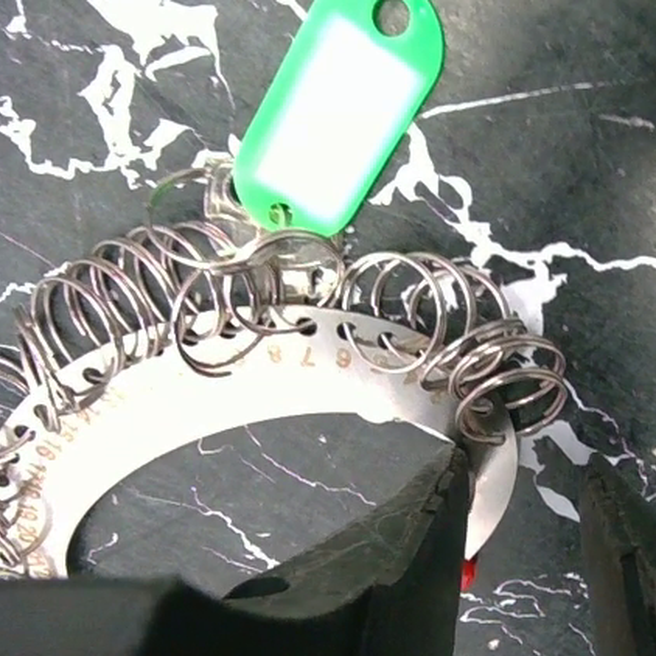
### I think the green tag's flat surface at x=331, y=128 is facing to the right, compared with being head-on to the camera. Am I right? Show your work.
Normal (right, down, forward): [-0.26, 0.39, -0.88]
Result: no

